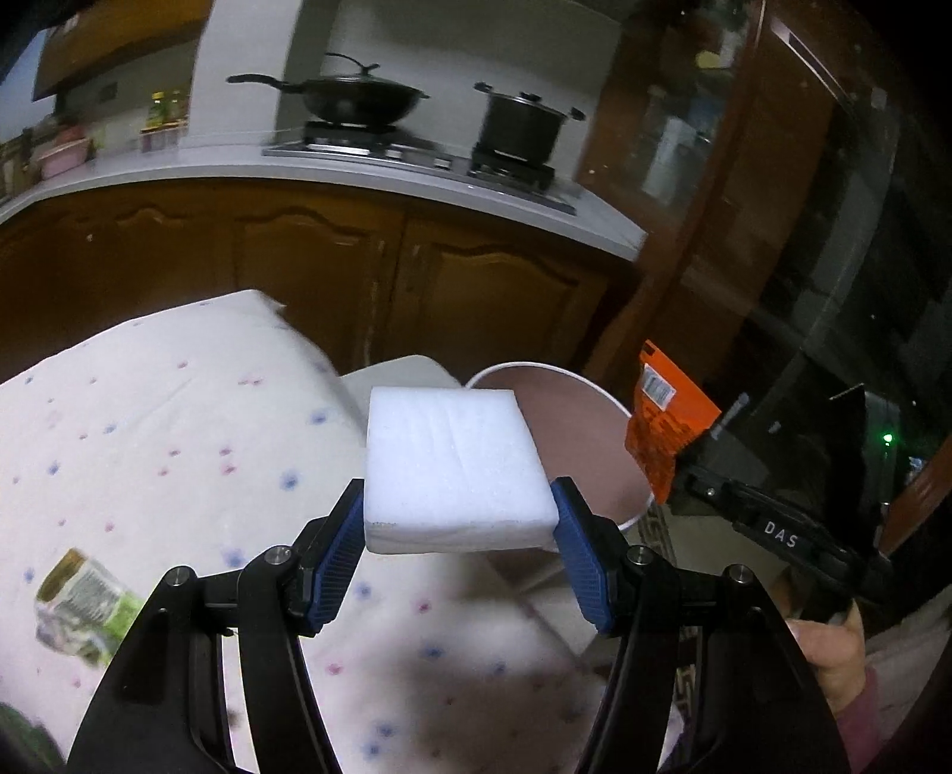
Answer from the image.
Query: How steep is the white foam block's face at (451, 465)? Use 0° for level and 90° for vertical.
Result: 11 deg
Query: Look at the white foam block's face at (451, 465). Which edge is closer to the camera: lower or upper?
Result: Lower
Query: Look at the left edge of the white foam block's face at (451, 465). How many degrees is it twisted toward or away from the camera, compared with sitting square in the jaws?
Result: 5 deg toward
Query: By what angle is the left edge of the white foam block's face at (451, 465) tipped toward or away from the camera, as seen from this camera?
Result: 7 deg toward
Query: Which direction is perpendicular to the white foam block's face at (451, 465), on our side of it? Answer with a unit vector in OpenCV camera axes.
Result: [0.13, -0.83, -0.55]
